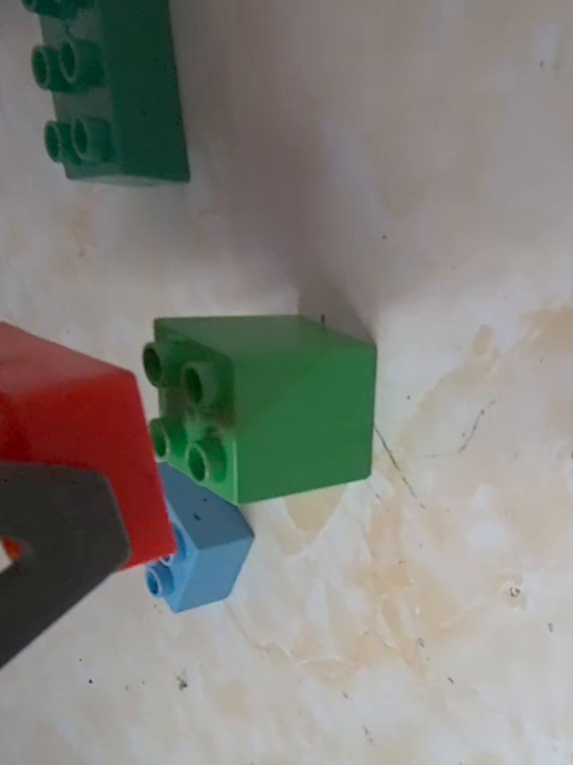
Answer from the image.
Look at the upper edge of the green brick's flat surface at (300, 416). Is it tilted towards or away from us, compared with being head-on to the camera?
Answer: Towards.
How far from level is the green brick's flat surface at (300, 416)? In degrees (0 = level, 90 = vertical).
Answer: 88°.
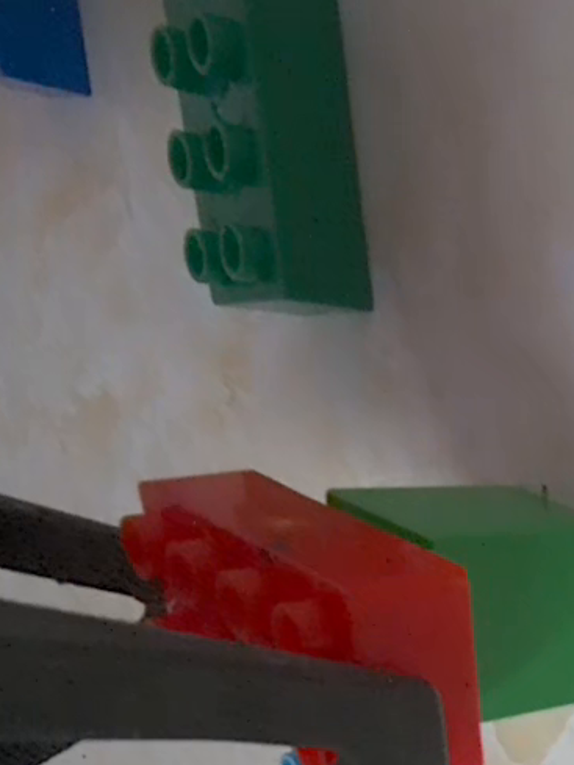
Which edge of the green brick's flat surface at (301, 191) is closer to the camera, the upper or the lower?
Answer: Lower.
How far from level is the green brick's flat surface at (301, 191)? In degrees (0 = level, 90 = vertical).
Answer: 90°.
